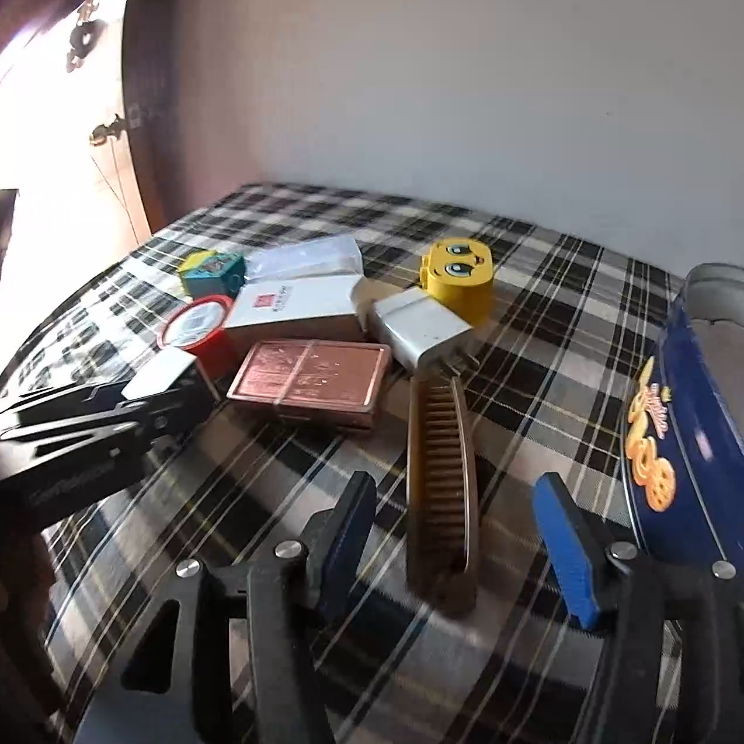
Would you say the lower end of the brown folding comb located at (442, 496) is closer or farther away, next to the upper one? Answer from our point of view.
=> Closer.
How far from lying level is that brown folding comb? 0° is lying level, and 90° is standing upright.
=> 4 degrees.
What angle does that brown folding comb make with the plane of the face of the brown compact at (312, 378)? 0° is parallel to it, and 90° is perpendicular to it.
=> 1 degree.
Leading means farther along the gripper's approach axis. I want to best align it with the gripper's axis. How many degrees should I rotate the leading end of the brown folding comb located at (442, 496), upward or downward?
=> Turn it 37 degrees downward.
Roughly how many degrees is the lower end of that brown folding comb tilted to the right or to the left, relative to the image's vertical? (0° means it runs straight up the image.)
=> 1 degree to the right.
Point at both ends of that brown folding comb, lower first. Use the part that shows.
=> (445, 615) and (440, 377)
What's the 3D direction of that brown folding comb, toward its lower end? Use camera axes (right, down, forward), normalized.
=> x=-0.11, y=0.76, z=-0.64
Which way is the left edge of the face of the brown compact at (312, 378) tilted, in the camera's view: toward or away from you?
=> Away from me.
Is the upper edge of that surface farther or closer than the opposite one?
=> Farther.
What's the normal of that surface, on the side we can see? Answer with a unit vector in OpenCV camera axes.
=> x=-0.13, y=-0.66, z=-0.74
